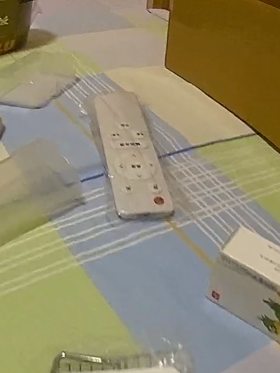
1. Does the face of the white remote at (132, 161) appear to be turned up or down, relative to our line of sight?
up
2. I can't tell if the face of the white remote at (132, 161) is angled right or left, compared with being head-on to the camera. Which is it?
right
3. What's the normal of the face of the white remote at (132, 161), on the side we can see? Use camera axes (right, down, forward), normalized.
[0.13, -0.70, -0.70]
